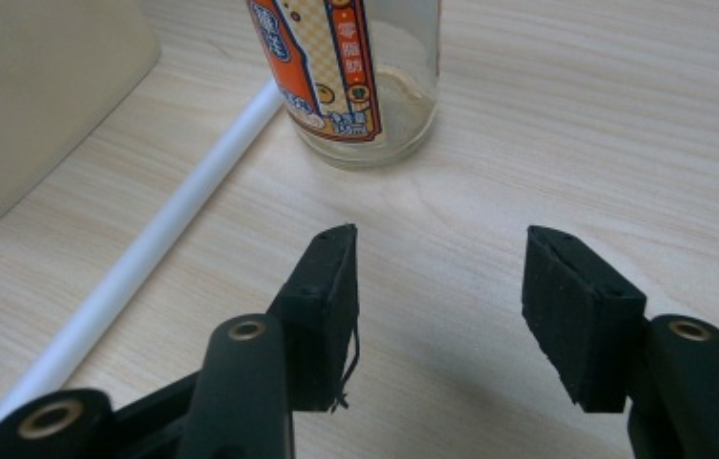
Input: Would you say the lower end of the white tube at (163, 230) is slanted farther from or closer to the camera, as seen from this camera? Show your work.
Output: Ends: lower (7, 419); upper (279, 87)
Axis, upper to lower (right, down, forward): x=-0.41, y=0.79, z=-0.46
Result: Closer to the camera.
